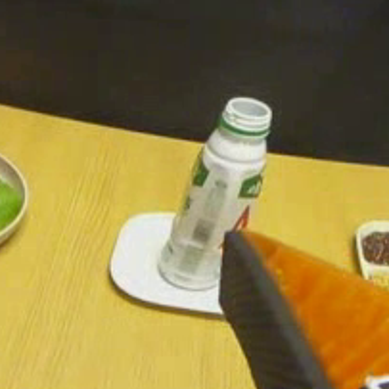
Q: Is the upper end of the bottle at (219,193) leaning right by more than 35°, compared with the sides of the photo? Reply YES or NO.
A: NO
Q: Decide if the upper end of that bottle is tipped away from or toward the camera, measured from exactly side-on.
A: Toward.
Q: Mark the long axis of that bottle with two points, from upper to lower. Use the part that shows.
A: (255,99) and (178,286)
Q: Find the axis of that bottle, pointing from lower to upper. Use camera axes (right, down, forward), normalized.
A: x=0.26, y=-0.79, z=-0.56
